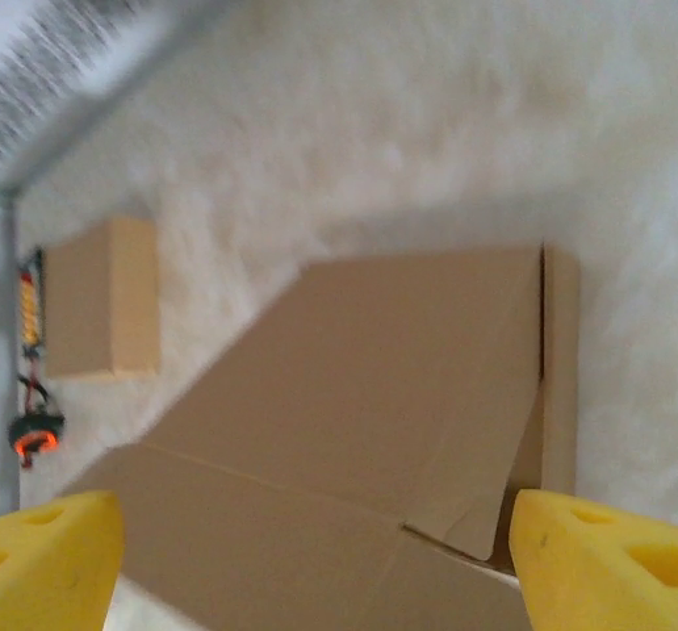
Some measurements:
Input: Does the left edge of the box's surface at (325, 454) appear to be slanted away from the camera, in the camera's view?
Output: Yep
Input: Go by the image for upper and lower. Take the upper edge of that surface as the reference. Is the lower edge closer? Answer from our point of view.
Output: Yep
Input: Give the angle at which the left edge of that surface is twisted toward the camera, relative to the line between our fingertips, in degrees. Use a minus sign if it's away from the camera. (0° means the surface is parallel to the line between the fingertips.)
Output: -22
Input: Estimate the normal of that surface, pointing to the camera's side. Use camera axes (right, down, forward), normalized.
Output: (-0.35, -0.81, -0.46)
